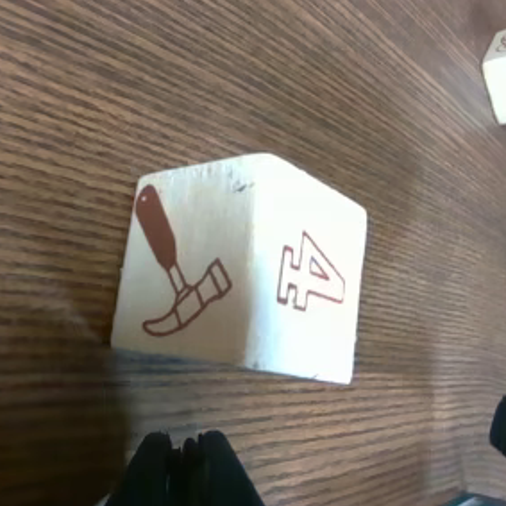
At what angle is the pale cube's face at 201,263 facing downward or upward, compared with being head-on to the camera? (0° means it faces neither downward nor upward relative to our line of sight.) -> Up by 12 deg.
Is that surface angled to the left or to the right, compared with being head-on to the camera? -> Left.
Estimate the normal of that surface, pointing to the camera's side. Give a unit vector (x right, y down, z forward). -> (-0.63, -0.17, -0.76)
